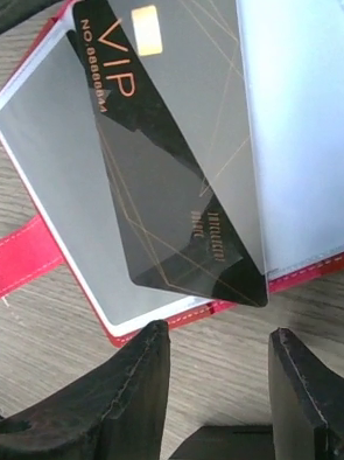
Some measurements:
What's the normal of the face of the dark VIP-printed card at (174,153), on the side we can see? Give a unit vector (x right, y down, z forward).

[-0.64, 0.30, -0.71]

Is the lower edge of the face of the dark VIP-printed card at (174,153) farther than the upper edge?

yes

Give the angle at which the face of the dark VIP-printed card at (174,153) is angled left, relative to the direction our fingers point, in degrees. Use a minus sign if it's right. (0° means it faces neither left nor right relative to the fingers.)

36

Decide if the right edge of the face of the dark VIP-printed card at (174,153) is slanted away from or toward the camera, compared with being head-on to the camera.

toward

